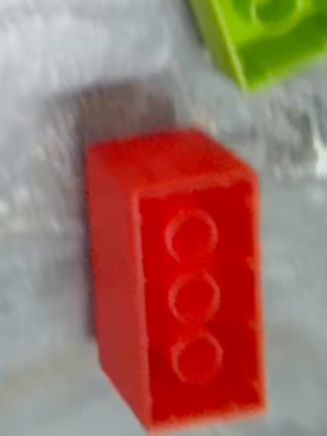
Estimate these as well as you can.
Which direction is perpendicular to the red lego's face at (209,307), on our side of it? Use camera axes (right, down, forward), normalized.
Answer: (0.46, 0.53, -0.71)
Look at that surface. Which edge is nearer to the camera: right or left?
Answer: left
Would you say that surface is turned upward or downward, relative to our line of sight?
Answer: down
